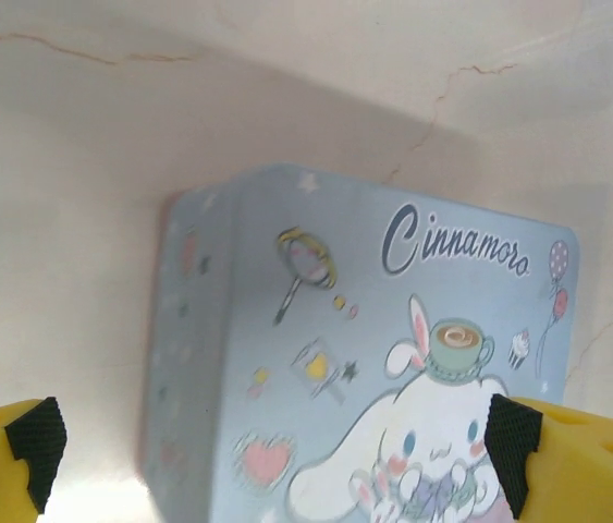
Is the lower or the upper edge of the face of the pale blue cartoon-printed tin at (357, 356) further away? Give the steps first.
Normal (right, down, forward): [0.58, 0.08, -0.81]
Result: the lower edge
